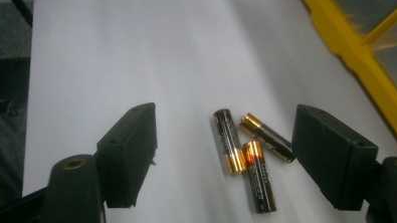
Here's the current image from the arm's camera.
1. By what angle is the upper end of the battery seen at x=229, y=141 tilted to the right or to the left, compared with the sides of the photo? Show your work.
Ends: upper x=220, y=110; lower x=239, y=173
Result: 16 degrees left
